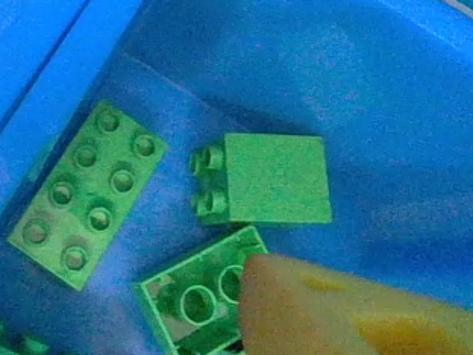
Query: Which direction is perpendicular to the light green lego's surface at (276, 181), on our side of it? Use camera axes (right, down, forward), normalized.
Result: x=0.35, y=-0.13, z=-0.93
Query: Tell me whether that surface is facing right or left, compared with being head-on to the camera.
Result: right
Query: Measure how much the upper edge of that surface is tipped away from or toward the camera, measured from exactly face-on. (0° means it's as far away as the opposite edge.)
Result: 8° away
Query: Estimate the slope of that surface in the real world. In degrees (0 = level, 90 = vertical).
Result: 2°
